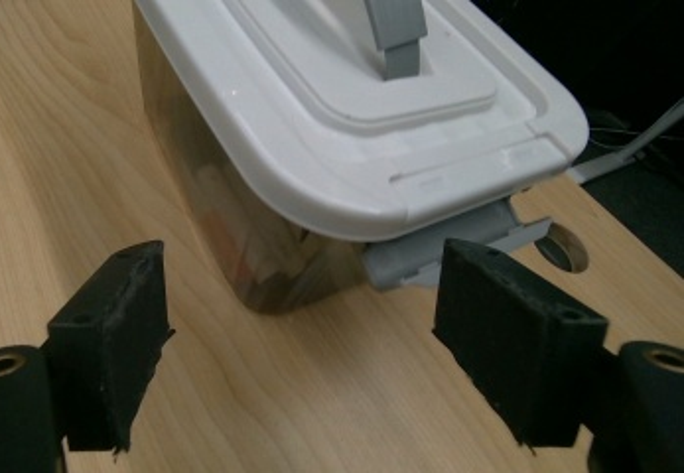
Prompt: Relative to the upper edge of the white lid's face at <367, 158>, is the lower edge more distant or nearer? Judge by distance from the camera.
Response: nearer

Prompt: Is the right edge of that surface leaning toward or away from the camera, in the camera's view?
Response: away from the camera

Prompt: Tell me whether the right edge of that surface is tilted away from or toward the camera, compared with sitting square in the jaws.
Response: away from the camera

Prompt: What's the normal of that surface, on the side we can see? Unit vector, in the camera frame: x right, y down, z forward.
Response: [0.34, -0.52, -0.78]

